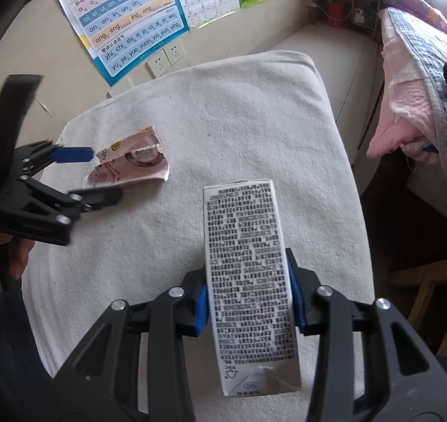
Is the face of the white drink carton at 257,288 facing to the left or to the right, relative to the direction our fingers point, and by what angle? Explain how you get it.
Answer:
Normal (right, down, forward): (-0.20, -0.35, -0.92)
Fingers: (0.13, -0.29, 0.95)
Result: 6° left
